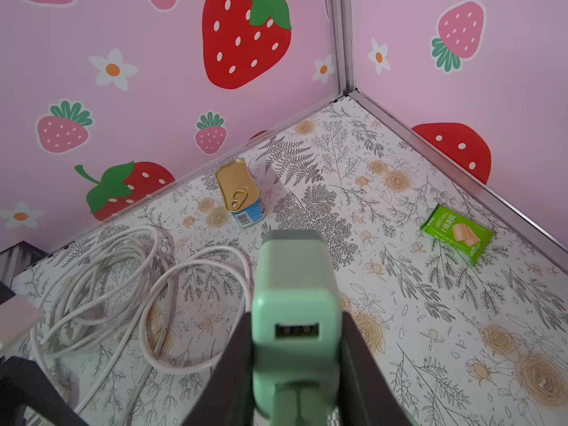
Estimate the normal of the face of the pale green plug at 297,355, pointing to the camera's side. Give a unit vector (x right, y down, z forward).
x=-0.02, y=0.28, z=-0.96

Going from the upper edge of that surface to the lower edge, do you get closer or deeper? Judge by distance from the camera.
deeper

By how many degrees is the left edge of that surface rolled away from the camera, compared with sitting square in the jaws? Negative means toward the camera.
-1

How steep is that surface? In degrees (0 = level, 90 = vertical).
51°

